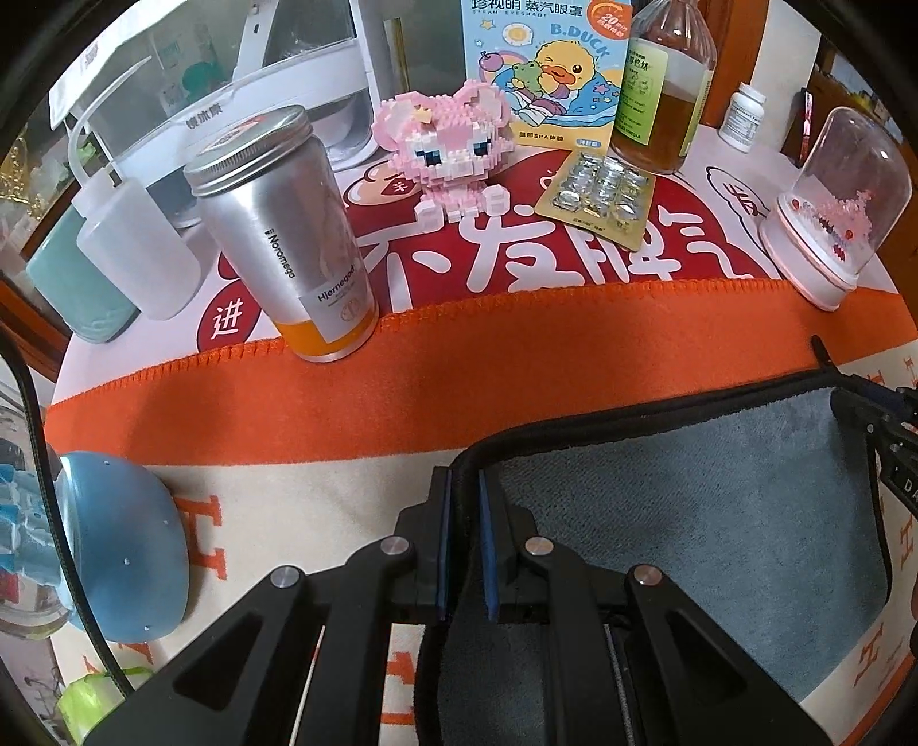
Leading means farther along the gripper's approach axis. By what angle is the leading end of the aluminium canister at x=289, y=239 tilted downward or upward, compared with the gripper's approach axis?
47 deg downward
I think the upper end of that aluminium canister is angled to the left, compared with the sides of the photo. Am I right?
yes
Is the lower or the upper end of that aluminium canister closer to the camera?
the upper end
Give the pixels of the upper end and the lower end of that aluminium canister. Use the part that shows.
x=241, y=121 and x=346, y=356
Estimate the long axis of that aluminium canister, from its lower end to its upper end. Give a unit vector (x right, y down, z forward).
(-0.07, -0.56, -0.82)
